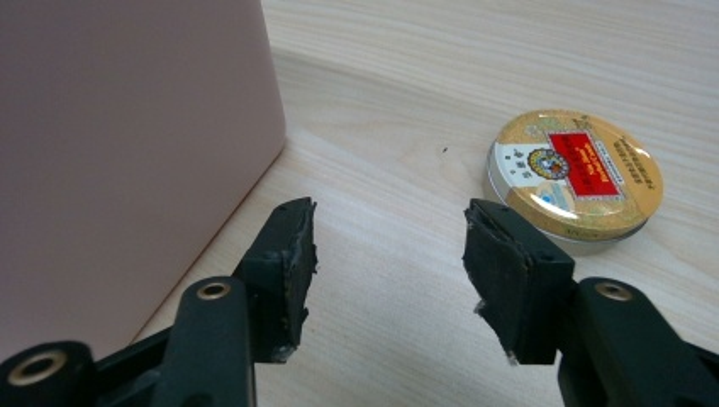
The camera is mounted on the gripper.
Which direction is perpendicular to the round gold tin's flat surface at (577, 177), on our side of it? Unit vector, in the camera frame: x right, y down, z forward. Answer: x=-0.02, y=-0.57, z=-0.82
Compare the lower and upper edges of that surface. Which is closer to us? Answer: lower
